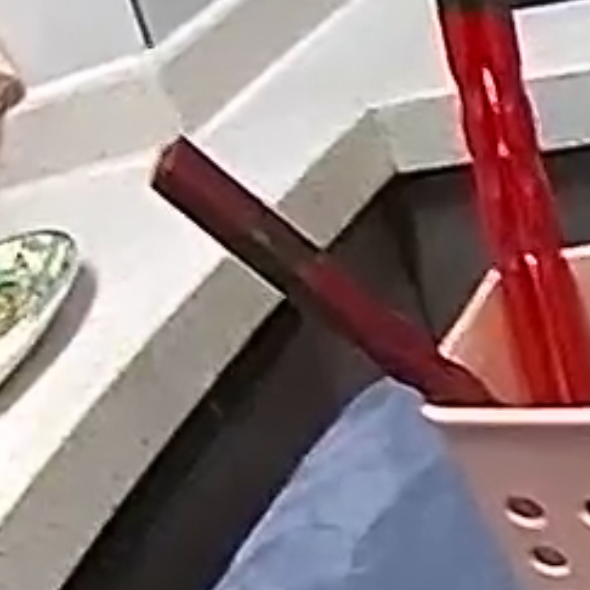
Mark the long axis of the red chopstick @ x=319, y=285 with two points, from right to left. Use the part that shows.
x=486, y=413 and x=157, y=156
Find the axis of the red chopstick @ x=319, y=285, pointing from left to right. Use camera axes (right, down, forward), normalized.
(0.76, 0.55, 0.35)
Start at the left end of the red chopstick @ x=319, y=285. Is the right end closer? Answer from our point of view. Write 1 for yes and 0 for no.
0
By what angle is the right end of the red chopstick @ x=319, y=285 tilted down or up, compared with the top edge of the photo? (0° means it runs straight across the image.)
38 degrees down
